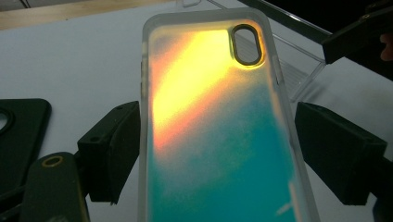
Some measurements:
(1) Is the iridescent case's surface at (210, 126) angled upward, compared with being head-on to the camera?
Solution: Yes
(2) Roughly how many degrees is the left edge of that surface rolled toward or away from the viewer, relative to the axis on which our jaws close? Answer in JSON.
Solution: {"direction": "away", "degrees": 1}
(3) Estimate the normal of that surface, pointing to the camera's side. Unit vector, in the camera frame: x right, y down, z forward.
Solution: x=-0.02, y=-0.35, z=-0.93
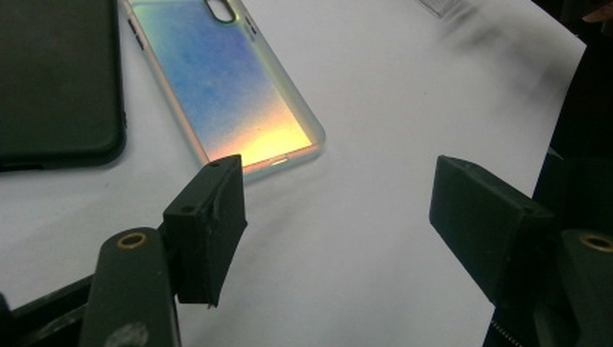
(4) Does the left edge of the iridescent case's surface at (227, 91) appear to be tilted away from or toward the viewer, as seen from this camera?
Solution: Toward
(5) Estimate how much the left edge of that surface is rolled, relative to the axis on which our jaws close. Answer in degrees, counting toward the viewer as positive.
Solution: 20
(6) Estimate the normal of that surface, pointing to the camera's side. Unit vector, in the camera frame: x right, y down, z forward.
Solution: x=0.34, y=-0.46, z=-0.82
